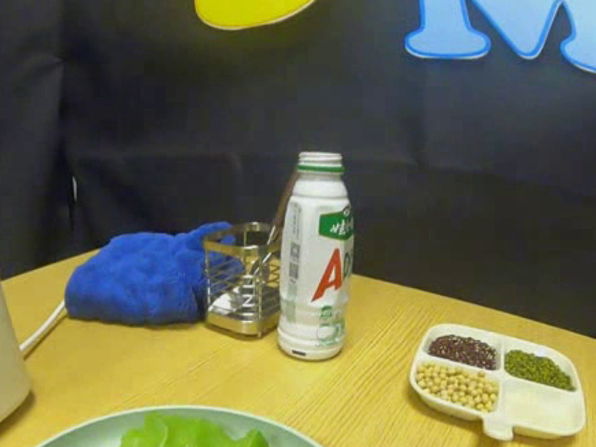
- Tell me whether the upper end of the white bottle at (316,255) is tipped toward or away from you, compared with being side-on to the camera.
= Toward
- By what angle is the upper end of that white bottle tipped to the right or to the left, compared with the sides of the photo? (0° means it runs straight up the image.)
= Right by 2 deg
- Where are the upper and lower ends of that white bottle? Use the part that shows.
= (317,152) and (310,360)
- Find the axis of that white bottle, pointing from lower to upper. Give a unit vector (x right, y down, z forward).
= [0.02, -1.00, -0.08]
